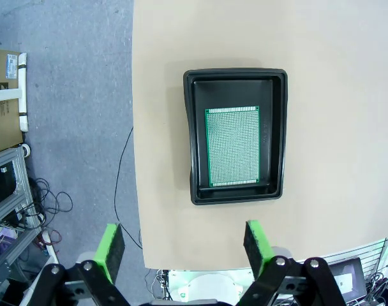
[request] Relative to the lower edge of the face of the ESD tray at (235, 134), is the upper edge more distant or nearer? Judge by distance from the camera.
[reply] nearer
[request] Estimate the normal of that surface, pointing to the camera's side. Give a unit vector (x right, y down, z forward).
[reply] (0.03, 0.30, -0.95)
